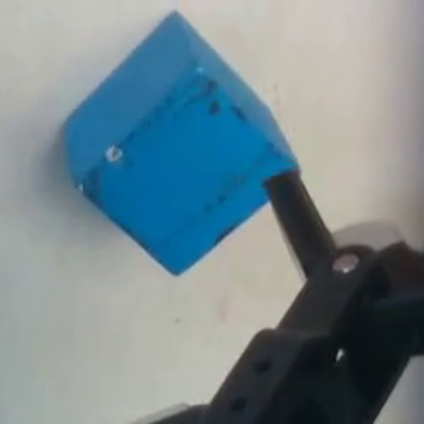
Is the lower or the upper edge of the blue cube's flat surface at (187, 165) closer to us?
The upper edge
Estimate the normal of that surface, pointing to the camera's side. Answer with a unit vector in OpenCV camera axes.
[0.13, 0.46, -0.88]
